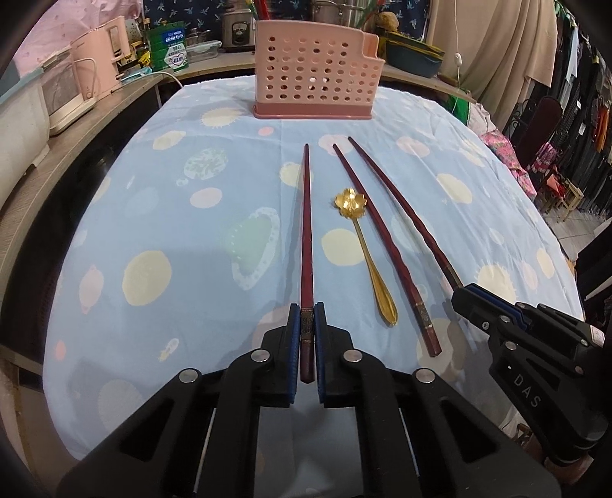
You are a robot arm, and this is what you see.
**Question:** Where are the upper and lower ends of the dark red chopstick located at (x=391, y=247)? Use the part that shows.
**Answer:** (x=334, y=144) and (x=436, y=356)

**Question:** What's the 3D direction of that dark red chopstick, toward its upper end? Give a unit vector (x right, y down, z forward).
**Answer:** [-0.23, -0.81, 0.54]

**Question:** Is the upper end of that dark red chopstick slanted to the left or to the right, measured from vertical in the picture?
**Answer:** left

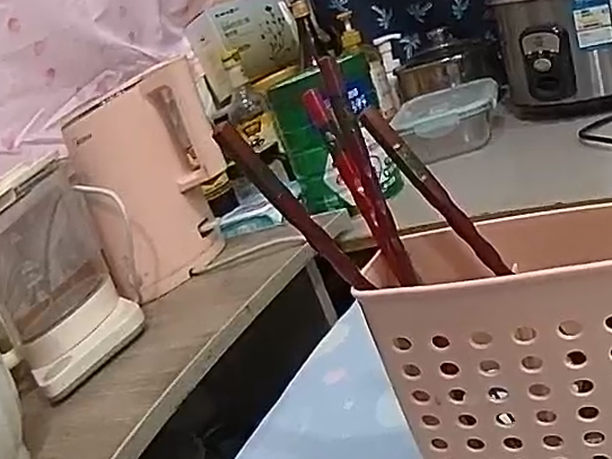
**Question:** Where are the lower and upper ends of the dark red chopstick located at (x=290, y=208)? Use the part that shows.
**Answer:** (x=368, y=291) and (x=216, y=125)

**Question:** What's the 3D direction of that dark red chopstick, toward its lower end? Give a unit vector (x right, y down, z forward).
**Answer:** [0.66, 0.67, 0.35]

